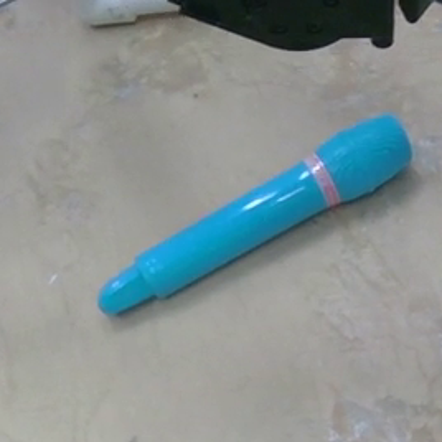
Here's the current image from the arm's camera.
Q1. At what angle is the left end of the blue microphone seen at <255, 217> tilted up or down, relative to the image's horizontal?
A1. 30 degrees down

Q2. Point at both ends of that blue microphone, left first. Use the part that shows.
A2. <99, 307> and <405, 132>

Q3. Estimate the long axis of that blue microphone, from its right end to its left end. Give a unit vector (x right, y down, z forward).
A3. [-0.86, 0.51, 0.03]

